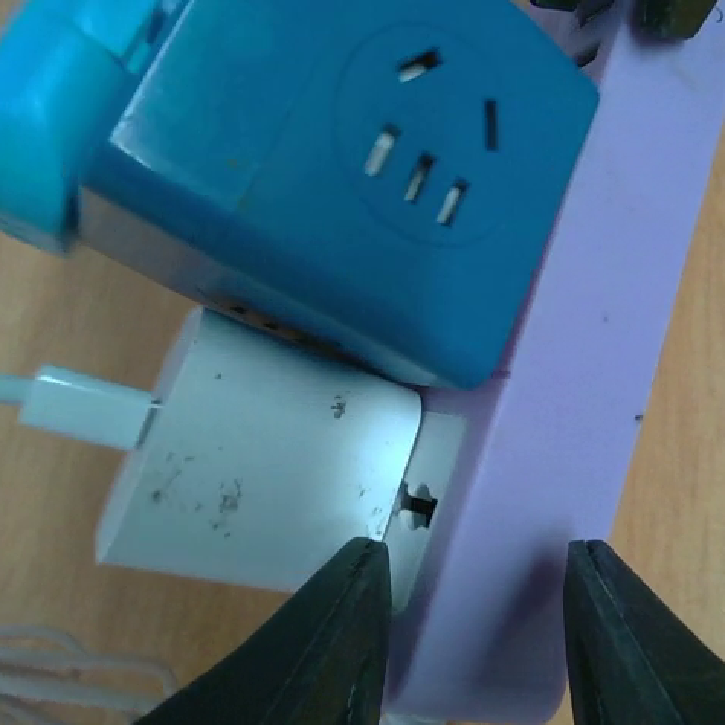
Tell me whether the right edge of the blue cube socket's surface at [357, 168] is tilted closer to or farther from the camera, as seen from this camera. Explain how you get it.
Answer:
Normal (right, down, forward): x=0.34, y=0.02, z=-0.94
Result: farther
